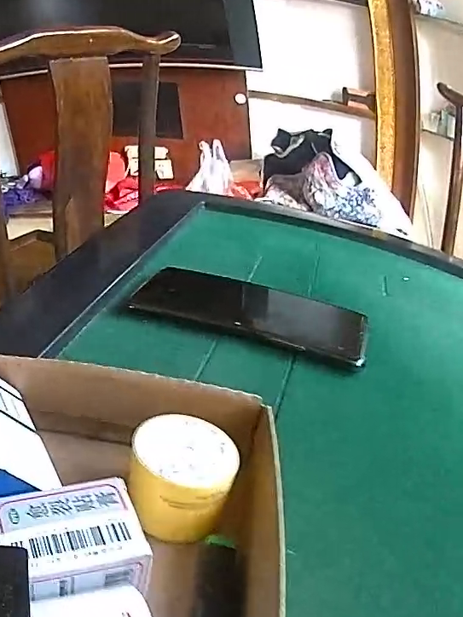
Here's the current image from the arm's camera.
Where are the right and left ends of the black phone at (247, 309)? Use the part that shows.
(367, 346) and (125, 284)
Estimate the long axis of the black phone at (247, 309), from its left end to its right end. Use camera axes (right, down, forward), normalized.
[0.95, 0.19, -0.23]
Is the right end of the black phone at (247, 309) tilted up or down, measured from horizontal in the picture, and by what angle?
14 degrees down
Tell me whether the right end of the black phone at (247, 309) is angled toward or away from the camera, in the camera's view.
Toward
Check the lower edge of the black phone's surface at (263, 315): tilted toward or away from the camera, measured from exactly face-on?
Toward
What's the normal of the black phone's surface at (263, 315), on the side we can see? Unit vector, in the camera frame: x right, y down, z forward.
[0.06, -0.88, -0.47]
